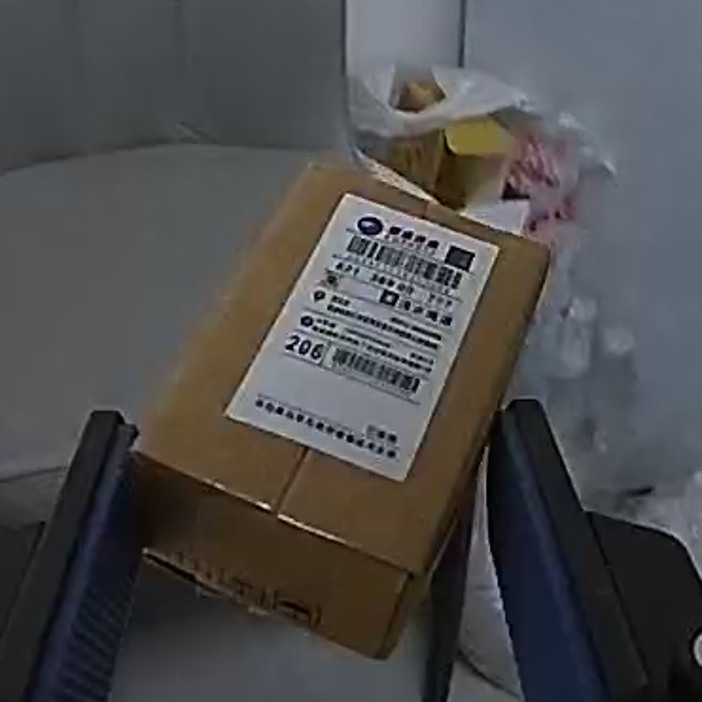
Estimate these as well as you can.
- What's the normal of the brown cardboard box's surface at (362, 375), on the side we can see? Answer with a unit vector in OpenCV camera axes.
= x=0.15, y=-0.51, z=-0.85
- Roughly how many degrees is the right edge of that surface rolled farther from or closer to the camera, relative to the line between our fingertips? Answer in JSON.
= {"direction": "farther", "degrees": 6}
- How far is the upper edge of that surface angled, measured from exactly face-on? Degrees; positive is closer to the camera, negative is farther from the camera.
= -30
